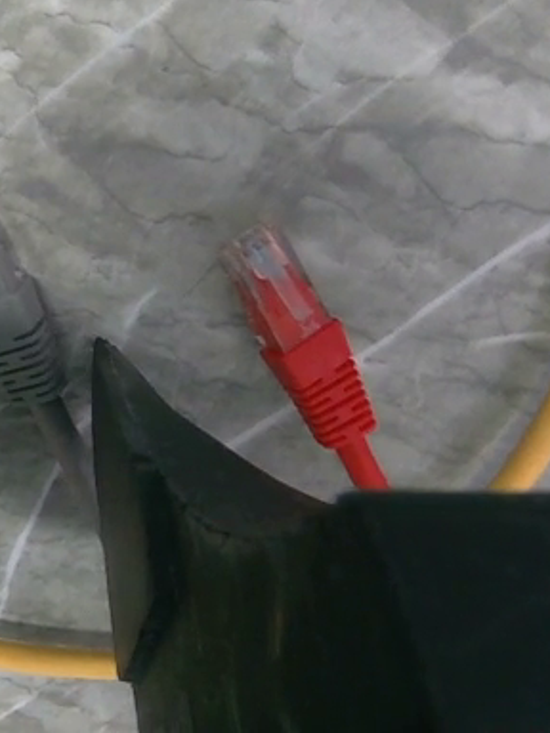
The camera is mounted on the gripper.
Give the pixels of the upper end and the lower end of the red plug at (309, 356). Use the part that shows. (245, 232) and (377, 491)
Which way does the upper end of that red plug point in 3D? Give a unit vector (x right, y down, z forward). (-0.40, -0.82, -0.40)
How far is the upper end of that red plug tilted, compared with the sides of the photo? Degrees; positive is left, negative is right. 27
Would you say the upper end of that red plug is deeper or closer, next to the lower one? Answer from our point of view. Closer
